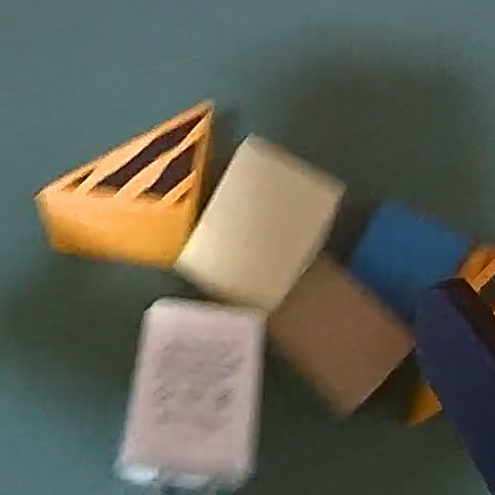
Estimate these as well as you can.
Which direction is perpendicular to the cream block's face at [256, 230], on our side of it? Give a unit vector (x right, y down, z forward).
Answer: (-0.32, 0.12, -0.94)
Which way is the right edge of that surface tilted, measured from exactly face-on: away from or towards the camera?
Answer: Towards the camera
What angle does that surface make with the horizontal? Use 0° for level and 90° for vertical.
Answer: 45 degrees
